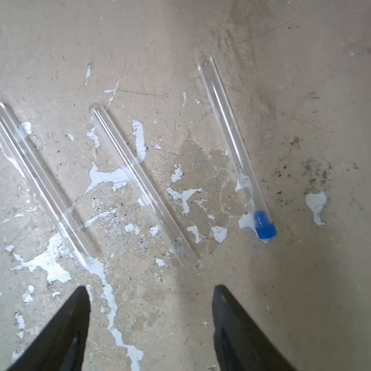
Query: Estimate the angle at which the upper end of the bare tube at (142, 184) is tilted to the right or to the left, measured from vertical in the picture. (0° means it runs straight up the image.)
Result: 32 degrees left
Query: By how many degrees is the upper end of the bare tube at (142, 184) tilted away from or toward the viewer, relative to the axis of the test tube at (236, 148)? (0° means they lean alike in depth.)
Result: 2 degrees toward
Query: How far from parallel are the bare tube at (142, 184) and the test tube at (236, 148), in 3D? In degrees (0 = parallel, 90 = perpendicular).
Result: 13 degrees
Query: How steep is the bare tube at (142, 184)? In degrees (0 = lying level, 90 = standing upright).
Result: 0 degrees
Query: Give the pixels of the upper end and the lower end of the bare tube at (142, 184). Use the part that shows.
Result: (92, 104) and (194, 266)
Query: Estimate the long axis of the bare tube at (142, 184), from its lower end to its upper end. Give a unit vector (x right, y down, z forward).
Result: x=-0.55, y=-0.83, z=-0.14
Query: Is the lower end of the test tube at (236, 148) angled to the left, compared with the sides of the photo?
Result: No
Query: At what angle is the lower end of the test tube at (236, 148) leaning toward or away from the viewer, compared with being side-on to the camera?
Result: 1 degree away
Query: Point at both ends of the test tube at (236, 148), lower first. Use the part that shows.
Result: (270, 241) and (203, 59)
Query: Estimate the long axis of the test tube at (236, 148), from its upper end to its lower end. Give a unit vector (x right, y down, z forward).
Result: x=0.35, y=0.93, z=0.08
